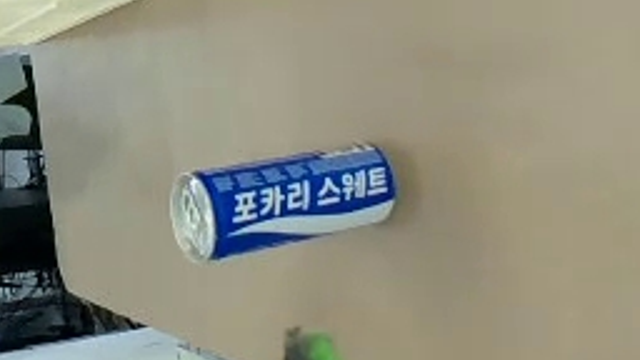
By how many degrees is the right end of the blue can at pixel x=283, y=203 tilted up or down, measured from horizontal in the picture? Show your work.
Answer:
Ends: right x=393, y=179; left x=173, y=225
Result: 12 deg up
